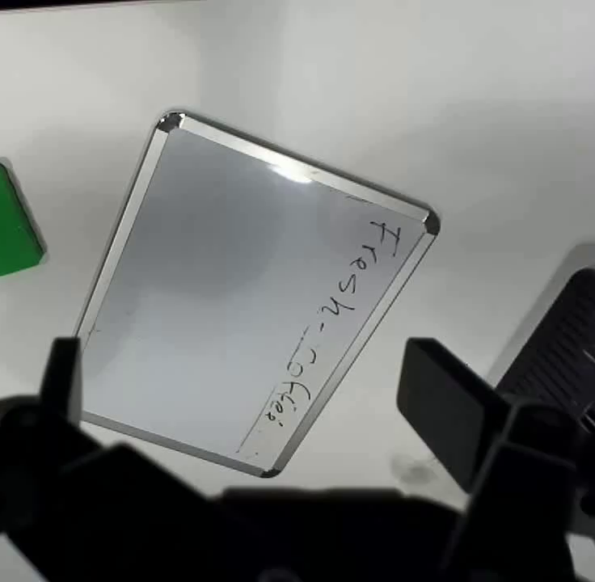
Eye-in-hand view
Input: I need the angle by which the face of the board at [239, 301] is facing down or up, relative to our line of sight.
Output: Down by 29 degrees
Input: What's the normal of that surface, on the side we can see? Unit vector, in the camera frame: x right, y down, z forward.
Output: x=0.18, y=0.46, z=-0.87
